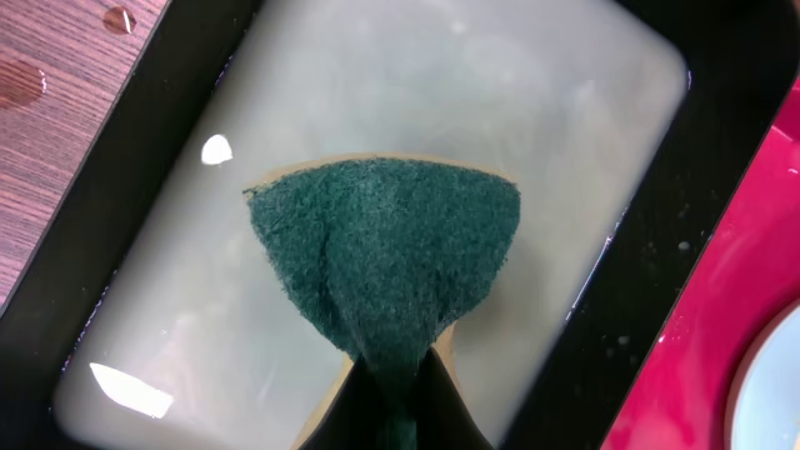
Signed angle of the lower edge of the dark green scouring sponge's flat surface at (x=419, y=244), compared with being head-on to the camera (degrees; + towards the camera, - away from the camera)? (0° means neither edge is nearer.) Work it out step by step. Normal (right, down, forward): x=0.15, y=0.01, z=-0.99
Result: -3
